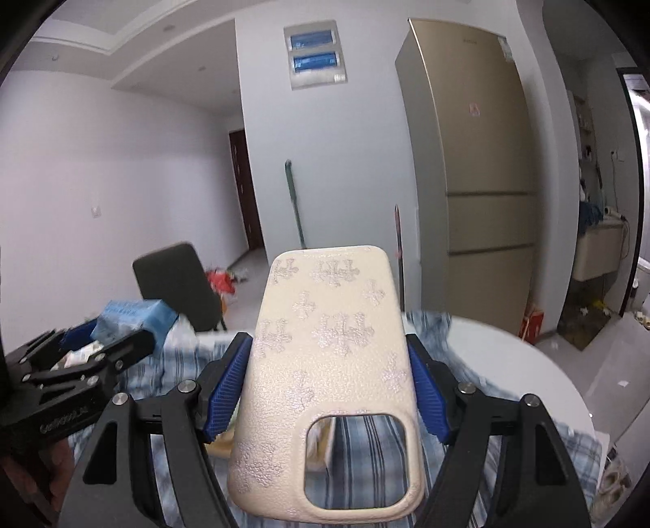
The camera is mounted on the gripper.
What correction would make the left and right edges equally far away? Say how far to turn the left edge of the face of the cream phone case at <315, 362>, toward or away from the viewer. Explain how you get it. Normal (right, down, forward): [-0.07, -0.77, -0.64]
Result: turn it toward the viewer by 6°
